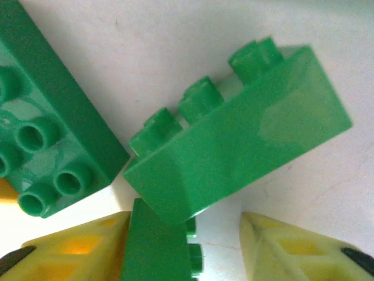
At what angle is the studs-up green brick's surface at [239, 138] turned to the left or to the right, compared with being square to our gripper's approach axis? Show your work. Normal (right, down, forward): (-0.08, 0.36, -0.93)
Fingers: (0.01, -0.45, 0.89)
Result: To the left by 4°
